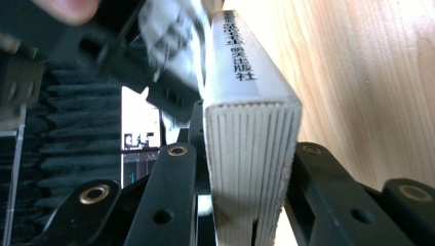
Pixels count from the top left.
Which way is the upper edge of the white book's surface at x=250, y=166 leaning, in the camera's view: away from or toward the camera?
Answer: Toward.
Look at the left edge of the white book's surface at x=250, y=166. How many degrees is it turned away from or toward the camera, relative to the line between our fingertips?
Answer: 2° away.
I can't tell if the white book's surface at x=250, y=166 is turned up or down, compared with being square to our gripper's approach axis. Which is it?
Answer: Down.
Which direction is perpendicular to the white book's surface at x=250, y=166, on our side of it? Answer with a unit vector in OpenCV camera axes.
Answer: x=-0.03, y=0.50, z=-0.87
